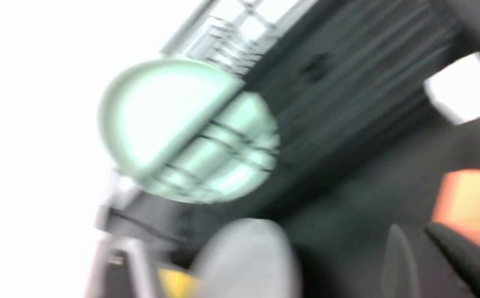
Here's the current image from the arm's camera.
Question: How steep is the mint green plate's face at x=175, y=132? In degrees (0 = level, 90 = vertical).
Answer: 80°.

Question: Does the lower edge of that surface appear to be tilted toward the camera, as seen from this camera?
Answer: No.

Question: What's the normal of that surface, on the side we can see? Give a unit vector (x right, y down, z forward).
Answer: [-0.04, 0.56, -0.83]

